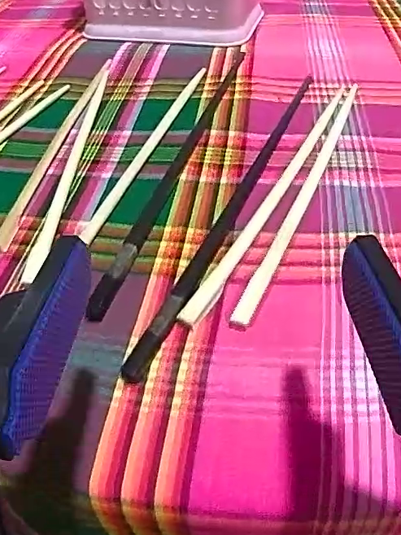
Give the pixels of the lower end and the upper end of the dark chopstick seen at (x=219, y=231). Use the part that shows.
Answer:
(x=125, y=380) and (x=309, y=77)
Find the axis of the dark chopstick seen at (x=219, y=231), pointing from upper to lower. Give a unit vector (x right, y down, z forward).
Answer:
(-0.42, 0.69, -0.59)
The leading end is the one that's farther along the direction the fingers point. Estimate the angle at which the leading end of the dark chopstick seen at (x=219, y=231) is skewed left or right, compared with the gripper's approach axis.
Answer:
25° right
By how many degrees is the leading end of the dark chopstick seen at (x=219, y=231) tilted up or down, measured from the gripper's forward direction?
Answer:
18° up
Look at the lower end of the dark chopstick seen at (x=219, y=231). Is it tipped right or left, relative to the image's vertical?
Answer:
left
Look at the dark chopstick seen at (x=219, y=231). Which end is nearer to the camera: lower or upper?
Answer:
the lower end
